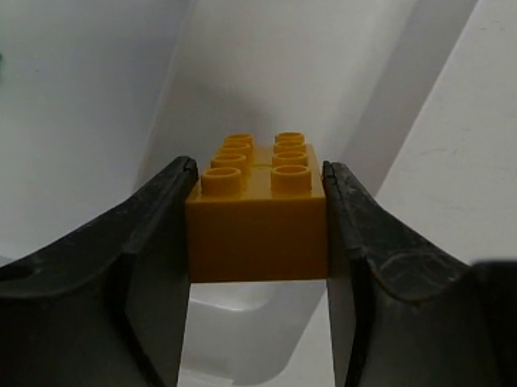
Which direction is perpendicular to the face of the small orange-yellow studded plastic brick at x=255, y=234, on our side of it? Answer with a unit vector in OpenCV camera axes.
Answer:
(-0.05, 0.27, -0.96)
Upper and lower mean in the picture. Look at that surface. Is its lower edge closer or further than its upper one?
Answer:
Further
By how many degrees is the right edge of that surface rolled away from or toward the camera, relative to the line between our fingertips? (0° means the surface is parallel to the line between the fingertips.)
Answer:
0°
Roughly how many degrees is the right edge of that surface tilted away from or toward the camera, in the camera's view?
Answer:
Toward by 3°
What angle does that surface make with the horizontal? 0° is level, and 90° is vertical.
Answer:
18°
